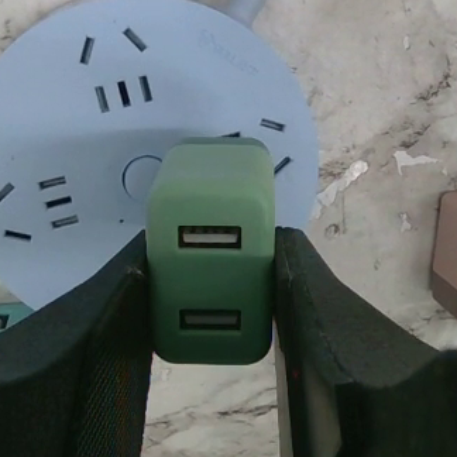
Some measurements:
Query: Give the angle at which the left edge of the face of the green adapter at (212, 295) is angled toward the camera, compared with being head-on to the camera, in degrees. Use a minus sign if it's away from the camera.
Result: -1
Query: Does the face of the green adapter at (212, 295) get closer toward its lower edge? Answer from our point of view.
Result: No
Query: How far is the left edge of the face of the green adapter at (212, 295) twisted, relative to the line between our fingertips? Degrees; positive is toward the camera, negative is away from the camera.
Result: 1
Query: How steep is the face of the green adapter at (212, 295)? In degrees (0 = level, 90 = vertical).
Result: 10 deg
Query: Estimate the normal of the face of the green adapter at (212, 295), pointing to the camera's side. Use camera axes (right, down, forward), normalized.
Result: [0.01, 0.36, -0.93]
